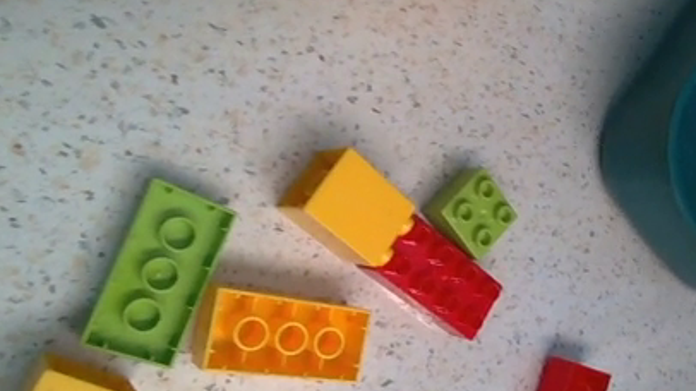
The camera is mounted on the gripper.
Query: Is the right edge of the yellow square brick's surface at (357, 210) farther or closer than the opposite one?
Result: farther
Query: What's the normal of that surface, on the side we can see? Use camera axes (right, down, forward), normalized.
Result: (0.40, 0.03, -0.92)
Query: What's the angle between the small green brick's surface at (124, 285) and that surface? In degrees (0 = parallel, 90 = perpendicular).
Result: 3 degrees
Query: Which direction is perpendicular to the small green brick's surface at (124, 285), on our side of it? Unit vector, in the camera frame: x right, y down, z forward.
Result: (0.37, -0.02, -0.93)
